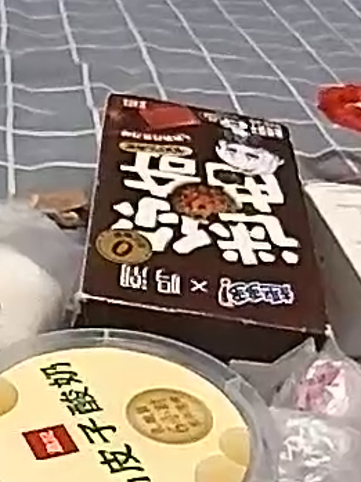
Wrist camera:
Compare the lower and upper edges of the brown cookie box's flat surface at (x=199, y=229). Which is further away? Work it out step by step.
Normal (right, down, forward): (0.19, -0.78, -0.60)
Result: The upper edge.
